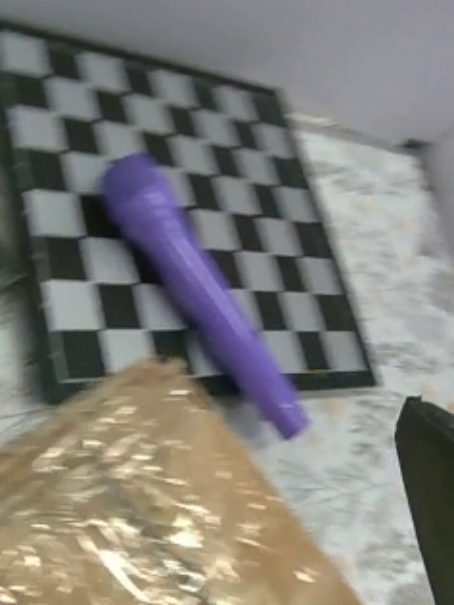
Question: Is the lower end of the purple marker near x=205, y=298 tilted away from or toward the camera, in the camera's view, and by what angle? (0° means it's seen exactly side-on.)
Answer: 2 deg away.

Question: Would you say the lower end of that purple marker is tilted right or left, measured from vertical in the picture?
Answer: Right.

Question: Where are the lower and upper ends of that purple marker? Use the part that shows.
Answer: x=296, y=434 and x=114, y=162

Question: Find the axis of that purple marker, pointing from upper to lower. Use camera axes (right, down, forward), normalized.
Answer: [0.55, 0.83, 0.06]

